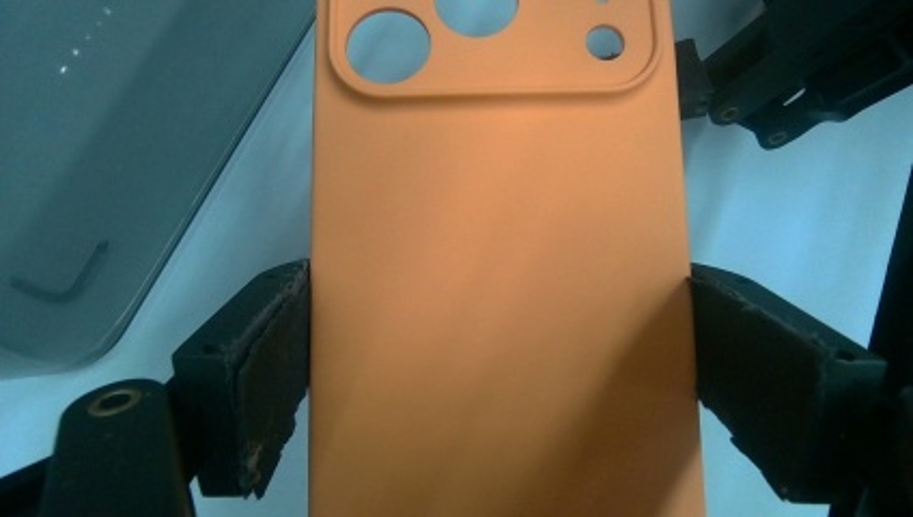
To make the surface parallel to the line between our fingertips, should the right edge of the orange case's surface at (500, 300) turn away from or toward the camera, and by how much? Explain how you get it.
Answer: Normal (right, down, forward): x=-0.02, y=-0.04, z=-1.00
Line between the fingertips: x=1.00, y=0.00, z=0.00
Result: Turn it away from the camera by 1°
